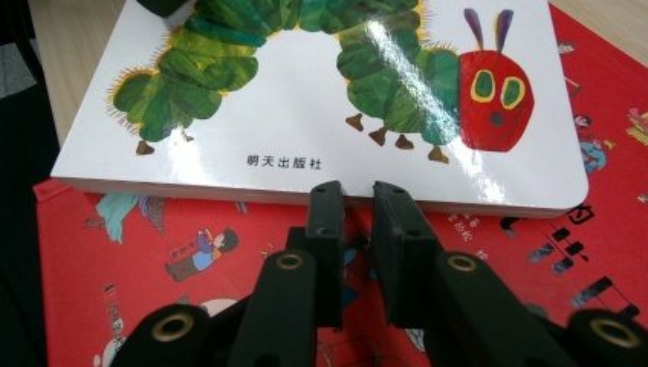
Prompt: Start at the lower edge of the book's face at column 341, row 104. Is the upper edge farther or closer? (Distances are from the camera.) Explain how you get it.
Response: Normal (right, down, forward): [-0.05, -0.39, -0.92]
Result: Farther.

